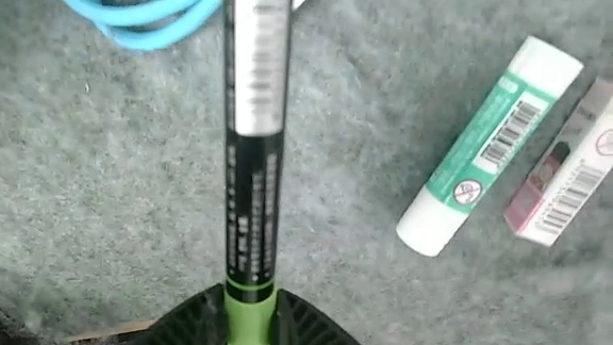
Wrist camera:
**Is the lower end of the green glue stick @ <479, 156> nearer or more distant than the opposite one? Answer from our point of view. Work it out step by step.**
Ends: lower <411, 249>; upper <556, 48>
Axis, upper to lower (right, down, forward): [-0.44, 0.82, 0.35]
Result: More distant.

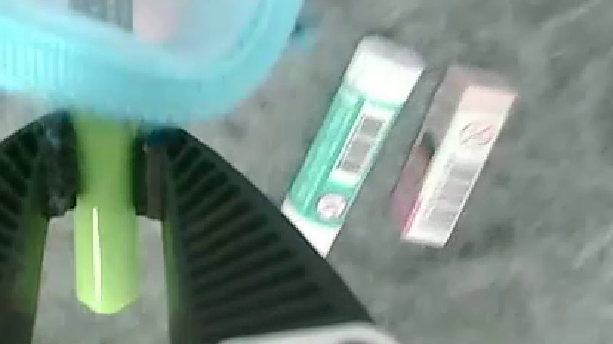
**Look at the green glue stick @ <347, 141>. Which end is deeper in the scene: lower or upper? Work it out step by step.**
Ends: lower <300, 242>; upper <394, 42>
Axis, upper to lower (right, down, forward): [-0.38, 0.80, 0.47]
Result: The lower end.

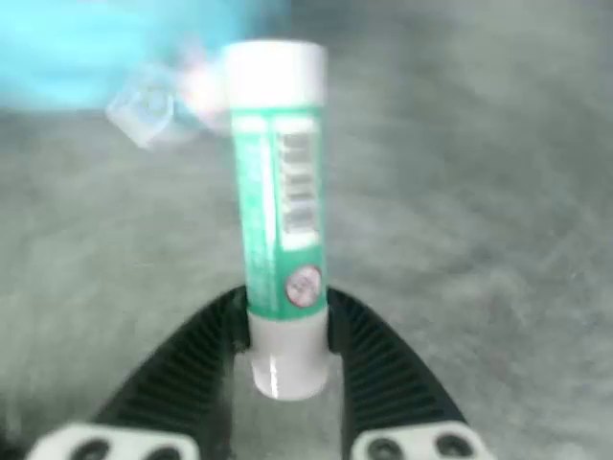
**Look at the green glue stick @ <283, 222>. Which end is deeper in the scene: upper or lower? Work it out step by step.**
Ends: lower <296, 399>; upper <270, 40>
Axis, upper to lower (right, down, forward): [0.05, 0.95, 0.29]
Result: The lower end.

